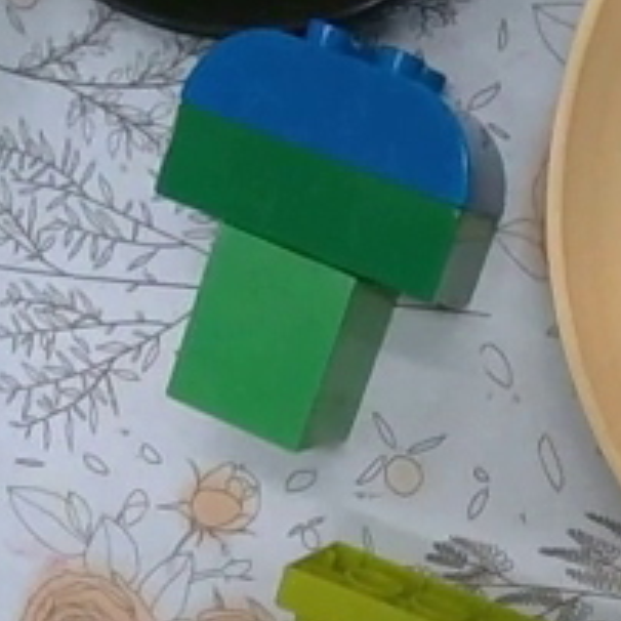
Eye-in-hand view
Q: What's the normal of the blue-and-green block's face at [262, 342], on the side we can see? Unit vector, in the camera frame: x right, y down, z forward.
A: [-0.37, 0.00, -0.93]
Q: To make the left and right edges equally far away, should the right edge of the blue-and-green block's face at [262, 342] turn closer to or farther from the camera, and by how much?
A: turn it farther from the camera by 24°
